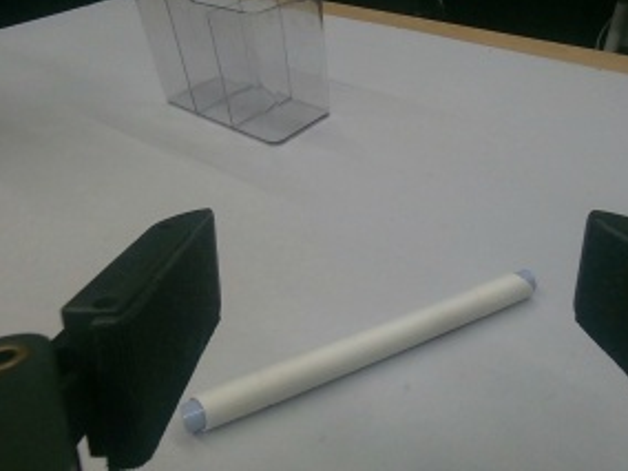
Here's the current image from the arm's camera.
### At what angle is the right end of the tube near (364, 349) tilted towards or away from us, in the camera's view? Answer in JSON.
{"direction": "away", "degrees": 16}

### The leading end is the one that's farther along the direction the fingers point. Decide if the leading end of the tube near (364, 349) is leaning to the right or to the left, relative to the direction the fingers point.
Right

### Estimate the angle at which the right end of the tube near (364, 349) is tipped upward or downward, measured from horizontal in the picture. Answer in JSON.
{"direction": "up", "degrees": 22}

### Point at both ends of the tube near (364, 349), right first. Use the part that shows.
(535, 280) and (183, 421)

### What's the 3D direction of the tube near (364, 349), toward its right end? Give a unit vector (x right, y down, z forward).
[0.93, -0.29, 0.23]

